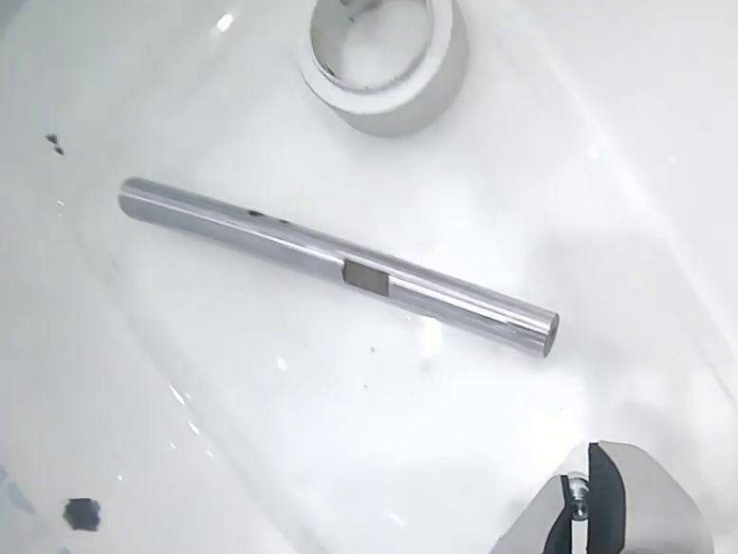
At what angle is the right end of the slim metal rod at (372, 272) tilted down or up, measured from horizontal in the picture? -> 19 degrees down
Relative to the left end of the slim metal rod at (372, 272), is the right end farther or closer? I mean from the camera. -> closer
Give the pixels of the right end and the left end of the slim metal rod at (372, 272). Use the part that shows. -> (554, 337) and (120, 188)
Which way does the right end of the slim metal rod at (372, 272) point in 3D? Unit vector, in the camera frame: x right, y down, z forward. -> [0.84, 0.27, -0.48]
